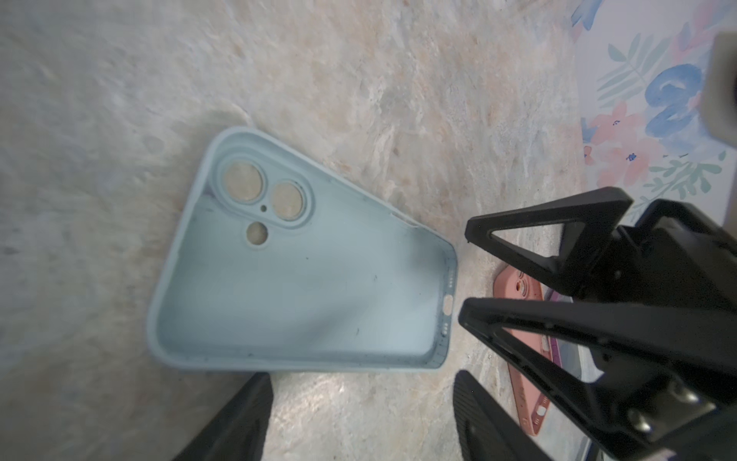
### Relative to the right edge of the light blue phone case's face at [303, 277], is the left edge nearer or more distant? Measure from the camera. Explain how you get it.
Normal (right, down, forward): (0.64, -0.08, -0.76)
Result: nearer

